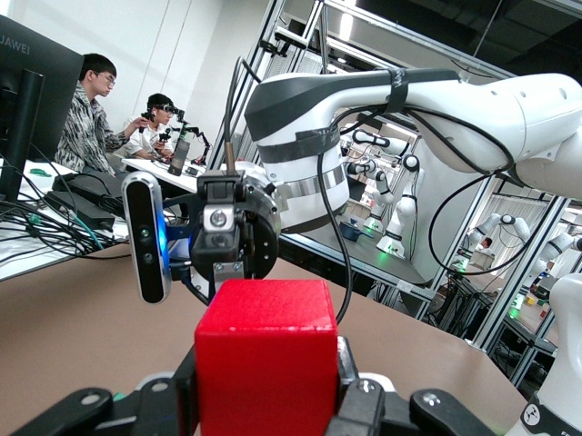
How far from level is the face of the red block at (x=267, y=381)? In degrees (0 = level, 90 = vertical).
90°
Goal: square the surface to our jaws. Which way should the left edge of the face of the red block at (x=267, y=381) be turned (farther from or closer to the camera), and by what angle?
0°
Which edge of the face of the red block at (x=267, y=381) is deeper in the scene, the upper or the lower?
lower
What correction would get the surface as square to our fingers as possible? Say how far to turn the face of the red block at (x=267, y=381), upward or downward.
turn it up by 6°
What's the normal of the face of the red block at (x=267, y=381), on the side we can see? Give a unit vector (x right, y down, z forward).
[-0.01, 0.17, -0.98]
